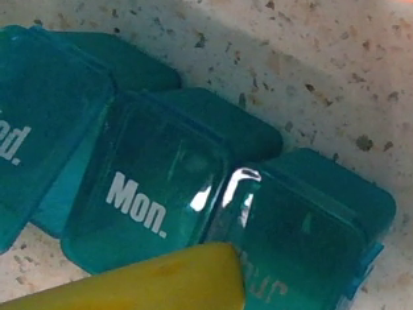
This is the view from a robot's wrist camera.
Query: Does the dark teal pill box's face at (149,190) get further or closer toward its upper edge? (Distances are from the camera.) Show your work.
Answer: Normal (right, down, forward): [-0.52, 0.15, -0.84]
Result: closer
